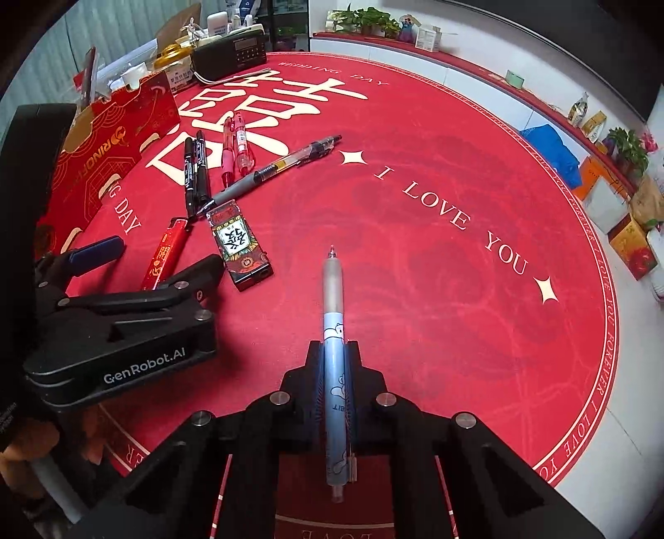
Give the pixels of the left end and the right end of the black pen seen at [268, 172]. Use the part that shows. [197, 213] and [342, 139]
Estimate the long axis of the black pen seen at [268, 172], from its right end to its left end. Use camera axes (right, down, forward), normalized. x=-0.75, y=0.56, z=-0.35
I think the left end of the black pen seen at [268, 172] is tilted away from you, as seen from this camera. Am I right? No.
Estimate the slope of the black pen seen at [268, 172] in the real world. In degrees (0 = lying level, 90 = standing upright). 2°.
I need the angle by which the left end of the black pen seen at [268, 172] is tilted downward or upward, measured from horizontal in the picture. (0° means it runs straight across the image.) 27° downward.
